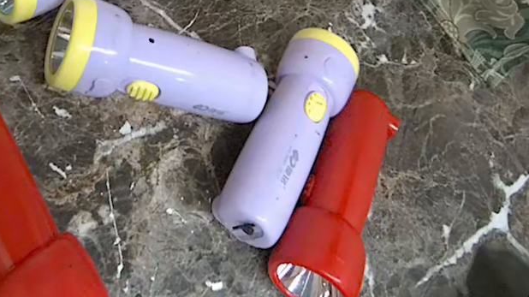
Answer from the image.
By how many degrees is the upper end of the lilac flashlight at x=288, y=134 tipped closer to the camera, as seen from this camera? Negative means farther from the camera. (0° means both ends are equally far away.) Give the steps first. Ends: upper x=333, y=33; lower x=240, y=240
Axis, lower to upper (right, down, forward): [0.42, -0.79, 0.45]
Result: -30
